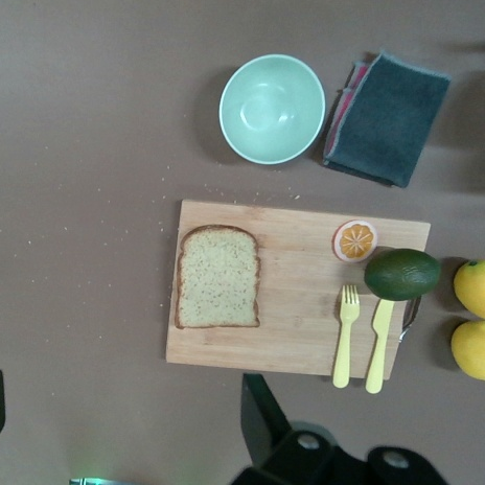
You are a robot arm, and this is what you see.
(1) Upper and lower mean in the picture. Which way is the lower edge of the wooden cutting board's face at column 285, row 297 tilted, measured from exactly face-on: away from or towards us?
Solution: away
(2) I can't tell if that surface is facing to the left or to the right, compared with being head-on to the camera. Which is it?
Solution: right
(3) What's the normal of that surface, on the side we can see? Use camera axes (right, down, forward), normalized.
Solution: (0.18, 0.27, -0.95)
